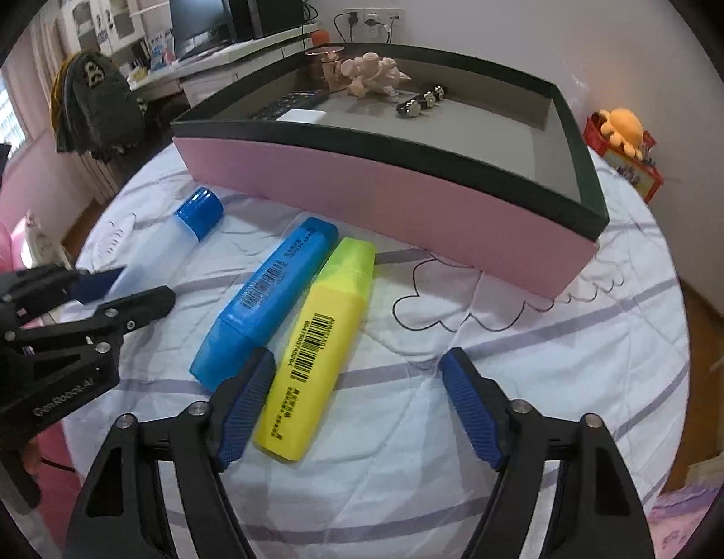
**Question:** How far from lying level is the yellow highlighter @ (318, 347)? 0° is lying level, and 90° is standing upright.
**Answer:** 1°

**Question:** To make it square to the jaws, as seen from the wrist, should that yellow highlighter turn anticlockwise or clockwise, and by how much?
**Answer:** turn it anticlockwise by 26°

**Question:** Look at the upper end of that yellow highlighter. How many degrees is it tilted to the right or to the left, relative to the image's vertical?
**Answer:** right by 23°

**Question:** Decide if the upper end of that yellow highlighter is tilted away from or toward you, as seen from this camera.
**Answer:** away

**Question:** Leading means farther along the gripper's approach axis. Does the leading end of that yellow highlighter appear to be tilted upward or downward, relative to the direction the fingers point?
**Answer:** up

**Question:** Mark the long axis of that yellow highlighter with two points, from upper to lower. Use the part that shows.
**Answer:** (364, 240) and (273, 453)

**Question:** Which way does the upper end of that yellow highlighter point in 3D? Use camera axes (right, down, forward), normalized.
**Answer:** [0.33, -0.83, 0.46]

